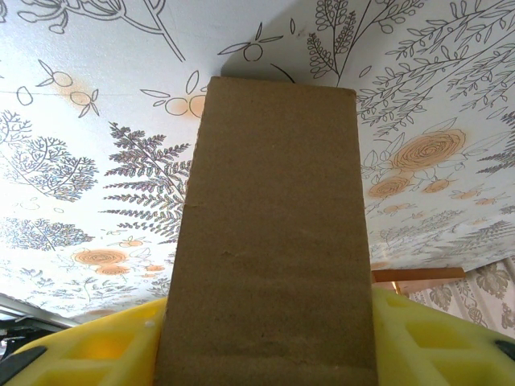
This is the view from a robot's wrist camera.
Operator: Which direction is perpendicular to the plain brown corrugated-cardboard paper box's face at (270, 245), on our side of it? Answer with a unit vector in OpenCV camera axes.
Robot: [0.07, -0.37, -0.93]
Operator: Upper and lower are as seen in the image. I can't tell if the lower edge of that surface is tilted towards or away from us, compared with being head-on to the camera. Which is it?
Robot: towards us
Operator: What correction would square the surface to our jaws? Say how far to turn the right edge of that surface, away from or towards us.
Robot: turn it 6° towards us
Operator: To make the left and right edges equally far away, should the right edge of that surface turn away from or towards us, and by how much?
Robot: turn it 7° towards us
